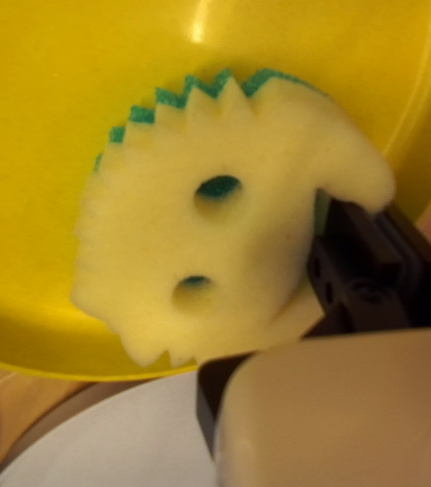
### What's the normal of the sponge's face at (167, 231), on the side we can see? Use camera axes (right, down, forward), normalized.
[0.16, 0.43, -0.89]

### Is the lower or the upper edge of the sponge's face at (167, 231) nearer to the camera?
the upper edge

